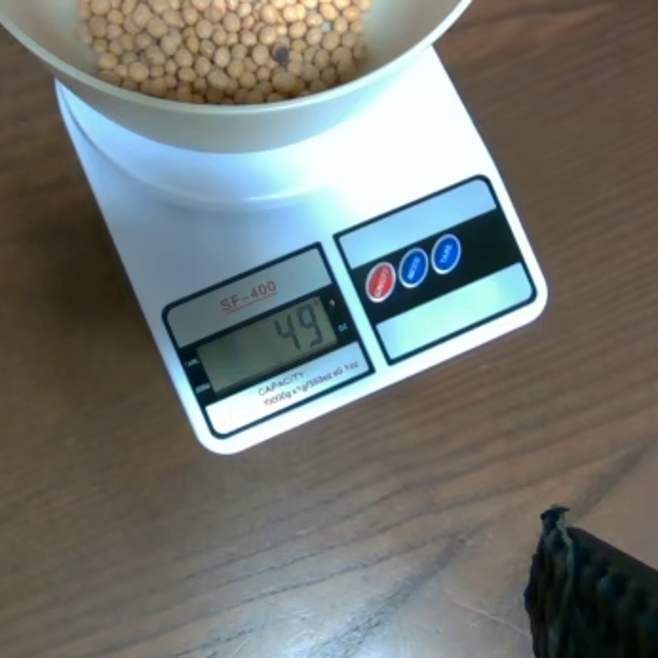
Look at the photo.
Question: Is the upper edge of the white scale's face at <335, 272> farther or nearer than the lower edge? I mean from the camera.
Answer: Farther

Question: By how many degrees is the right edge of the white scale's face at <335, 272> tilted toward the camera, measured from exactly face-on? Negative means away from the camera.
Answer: -12

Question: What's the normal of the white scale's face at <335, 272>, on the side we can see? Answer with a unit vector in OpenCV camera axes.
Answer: [0.19, -0.08, -0.98]

